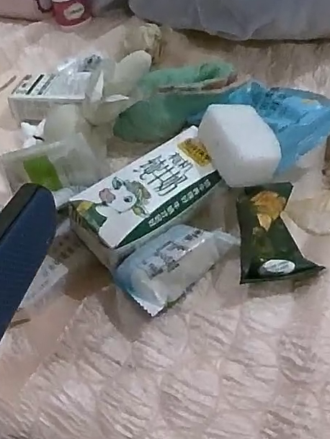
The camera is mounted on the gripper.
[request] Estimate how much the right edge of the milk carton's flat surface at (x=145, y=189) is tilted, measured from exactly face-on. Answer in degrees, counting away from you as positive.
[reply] 0
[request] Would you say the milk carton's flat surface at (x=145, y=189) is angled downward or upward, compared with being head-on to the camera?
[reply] Up
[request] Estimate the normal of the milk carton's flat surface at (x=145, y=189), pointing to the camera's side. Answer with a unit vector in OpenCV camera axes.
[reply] [0.02, -0.56, -0.82]
